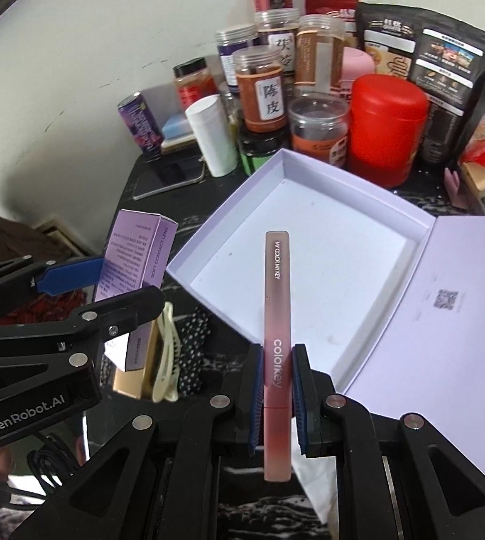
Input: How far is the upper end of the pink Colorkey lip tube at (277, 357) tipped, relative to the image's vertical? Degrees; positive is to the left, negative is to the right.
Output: 0
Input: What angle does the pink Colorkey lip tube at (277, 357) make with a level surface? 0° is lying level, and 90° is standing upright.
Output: 5°
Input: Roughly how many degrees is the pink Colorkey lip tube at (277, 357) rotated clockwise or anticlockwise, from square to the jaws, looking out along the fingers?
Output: anticlockwise by 1°
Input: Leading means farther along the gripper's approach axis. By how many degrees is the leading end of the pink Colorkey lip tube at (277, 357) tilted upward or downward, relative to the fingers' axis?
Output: upward by 57°
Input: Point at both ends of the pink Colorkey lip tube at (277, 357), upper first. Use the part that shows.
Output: (277, 231) and (278, 481)
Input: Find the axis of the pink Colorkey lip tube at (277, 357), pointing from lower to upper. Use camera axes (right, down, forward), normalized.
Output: x=0.04, y=-0.93, z=0.36
